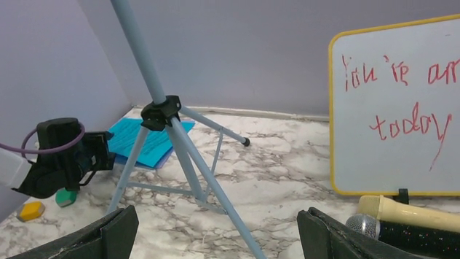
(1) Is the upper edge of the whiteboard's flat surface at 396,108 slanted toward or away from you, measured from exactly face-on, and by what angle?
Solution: away from me by 4°
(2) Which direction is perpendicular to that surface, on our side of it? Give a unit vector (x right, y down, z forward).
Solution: x=-0.30, y=-0.01, z=-0.95
